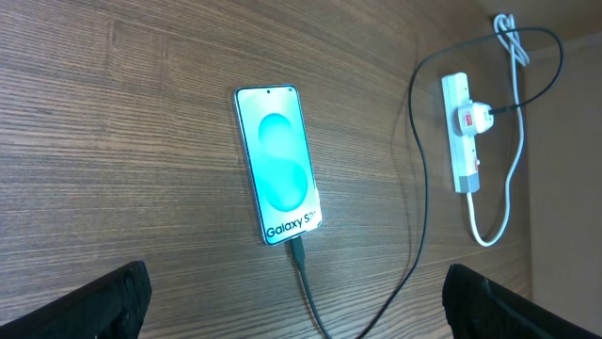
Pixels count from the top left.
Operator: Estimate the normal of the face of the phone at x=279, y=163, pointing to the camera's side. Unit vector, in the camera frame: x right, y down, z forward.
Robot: [0.59, -0.04, -0.81]
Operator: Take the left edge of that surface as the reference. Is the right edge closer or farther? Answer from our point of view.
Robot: Farther.
